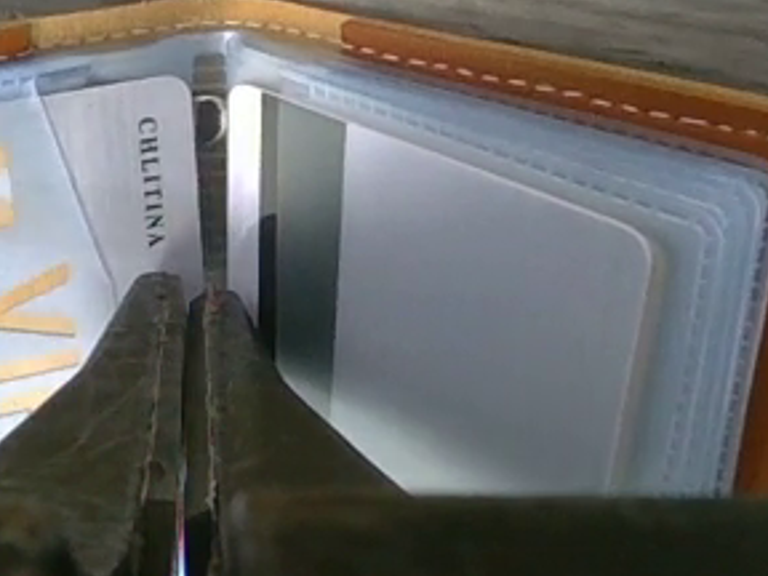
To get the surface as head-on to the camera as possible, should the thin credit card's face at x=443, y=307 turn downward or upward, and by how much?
turn it up by 25 degrees
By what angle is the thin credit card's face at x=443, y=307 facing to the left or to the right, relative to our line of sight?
left by 30 degrees
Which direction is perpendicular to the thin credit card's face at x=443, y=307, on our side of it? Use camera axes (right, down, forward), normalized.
x=-0.51, y=0.35, z=-0.79
